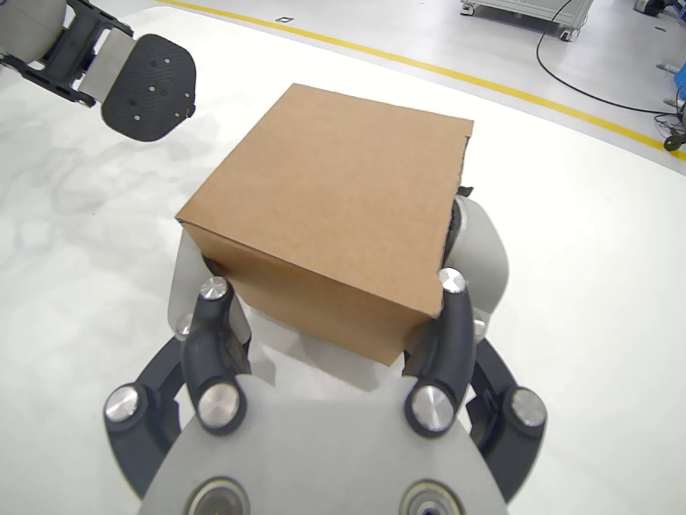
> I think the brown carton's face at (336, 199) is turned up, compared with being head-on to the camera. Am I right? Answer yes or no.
Yes.
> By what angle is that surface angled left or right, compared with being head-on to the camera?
0°.
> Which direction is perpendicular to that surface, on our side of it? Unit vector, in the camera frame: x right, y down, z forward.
[0.02, -0.43, -0.90]
